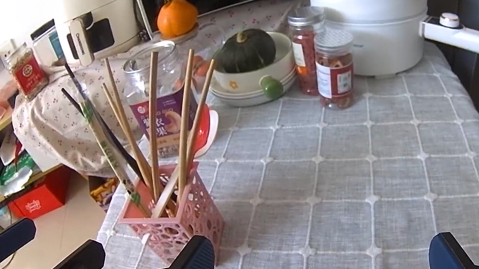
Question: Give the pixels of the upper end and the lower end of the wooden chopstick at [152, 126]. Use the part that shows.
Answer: [154, 51] and [158, 202]

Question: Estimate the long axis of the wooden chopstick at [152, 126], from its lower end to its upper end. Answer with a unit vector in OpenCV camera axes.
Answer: x=0.06, y=-0.94, z=-0.33

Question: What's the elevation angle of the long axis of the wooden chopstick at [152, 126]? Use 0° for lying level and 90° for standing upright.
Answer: 62°.

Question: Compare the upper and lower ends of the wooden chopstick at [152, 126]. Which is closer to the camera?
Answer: Upper.

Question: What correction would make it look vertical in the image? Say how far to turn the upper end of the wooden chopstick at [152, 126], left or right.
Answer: Turn it 1° right.

